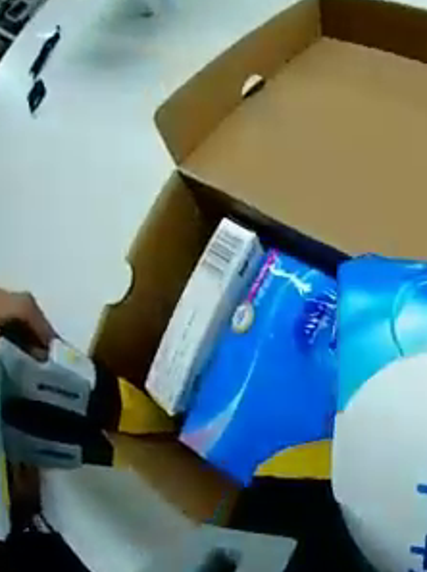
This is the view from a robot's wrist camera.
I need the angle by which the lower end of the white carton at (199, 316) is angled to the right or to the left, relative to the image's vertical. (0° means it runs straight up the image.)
27 degrees left
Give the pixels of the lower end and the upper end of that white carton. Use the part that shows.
(159, 406) and (248, 229)
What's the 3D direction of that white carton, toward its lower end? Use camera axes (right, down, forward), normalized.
[-0.52, 0.85, 0.06]
